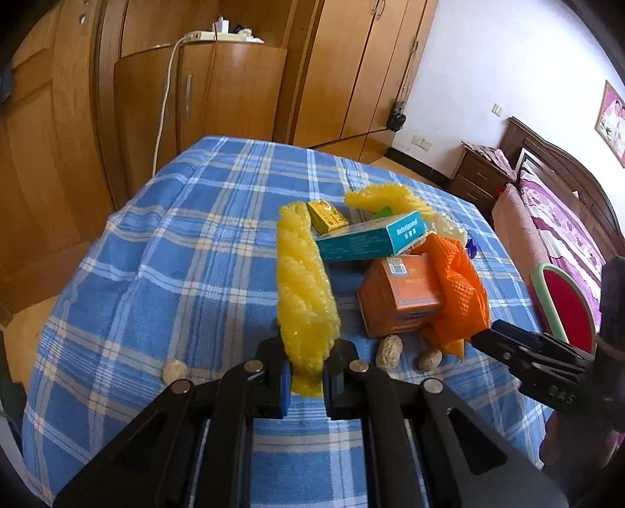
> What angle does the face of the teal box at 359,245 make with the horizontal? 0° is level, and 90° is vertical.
85°
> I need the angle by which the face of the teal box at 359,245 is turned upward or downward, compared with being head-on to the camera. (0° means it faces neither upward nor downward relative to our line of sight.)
down by 20°
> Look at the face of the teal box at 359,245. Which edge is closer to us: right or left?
right
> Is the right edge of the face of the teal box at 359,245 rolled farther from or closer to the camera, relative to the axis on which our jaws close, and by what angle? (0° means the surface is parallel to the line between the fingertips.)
closer by 47°
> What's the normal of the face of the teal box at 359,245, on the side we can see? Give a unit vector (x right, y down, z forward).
x=-0.72, y=0.30, z=-0.62
